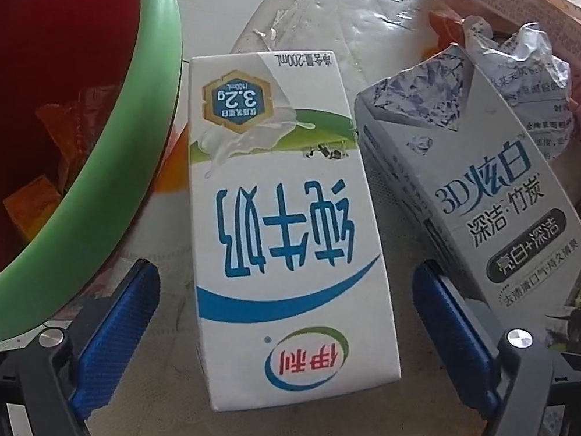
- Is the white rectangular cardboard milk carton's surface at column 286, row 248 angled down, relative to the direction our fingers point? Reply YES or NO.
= NO
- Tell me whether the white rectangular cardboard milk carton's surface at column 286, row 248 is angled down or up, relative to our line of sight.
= up
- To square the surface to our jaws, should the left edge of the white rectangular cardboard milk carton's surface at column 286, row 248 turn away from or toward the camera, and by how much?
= turn it 3° away from the camera
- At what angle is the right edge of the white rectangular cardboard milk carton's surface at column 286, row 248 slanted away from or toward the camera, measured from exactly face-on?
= 4° away
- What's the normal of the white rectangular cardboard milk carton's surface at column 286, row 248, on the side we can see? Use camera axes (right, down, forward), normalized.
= x=0.07, y=-0.26, z=-0.96
